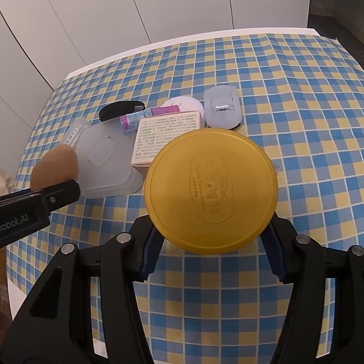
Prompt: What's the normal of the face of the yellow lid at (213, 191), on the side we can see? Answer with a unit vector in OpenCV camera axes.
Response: [-0.18, -0.28, -0.94]

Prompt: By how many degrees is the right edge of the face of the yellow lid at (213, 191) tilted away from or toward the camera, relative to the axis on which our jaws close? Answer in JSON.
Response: {"direction": "toward", "degrees": 3}

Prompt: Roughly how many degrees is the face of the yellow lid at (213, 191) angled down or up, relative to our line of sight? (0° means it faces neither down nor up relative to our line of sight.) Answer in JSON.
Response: {"direction": "up", "degrees": 13}

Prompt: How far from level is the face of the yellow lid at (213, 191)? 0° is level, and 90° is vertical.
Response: 8 degrees

